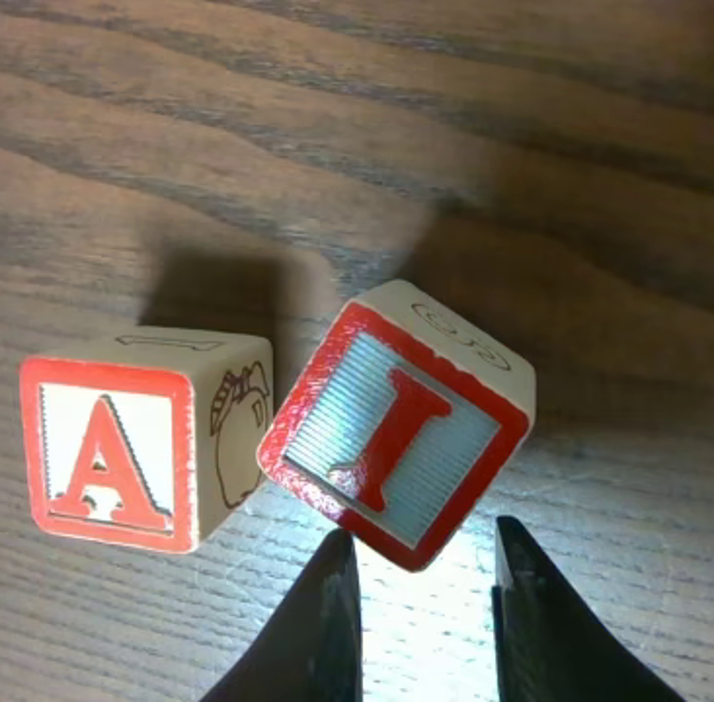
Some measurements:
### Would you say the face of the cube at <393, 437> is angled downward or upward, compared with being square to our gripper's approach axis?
up

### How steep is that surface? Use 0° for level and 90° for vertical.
6°

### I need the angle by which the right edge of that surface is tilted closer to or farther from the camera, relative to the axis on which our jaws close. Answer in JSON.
{"direction": "closer", "degrees": 5}

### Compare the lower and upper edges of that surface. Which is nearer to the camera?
upper

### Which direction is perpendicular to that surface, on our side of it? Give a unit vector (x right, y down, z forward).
(-0.17, 0.14, -0.97)

